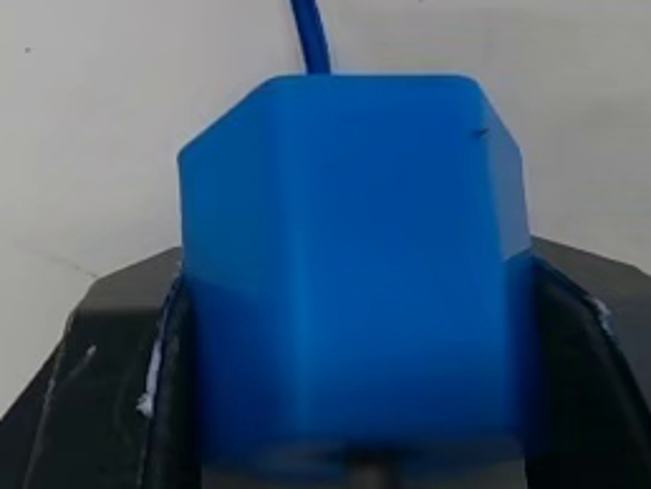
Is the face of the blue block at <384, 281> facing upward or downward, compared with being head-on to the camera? upward
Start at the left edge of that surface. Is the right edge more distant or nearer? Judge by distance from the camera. more distant
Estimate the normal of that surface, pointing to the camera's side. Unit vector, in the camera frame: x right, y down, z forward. x=0.24, y=-0.24, z=-0.94
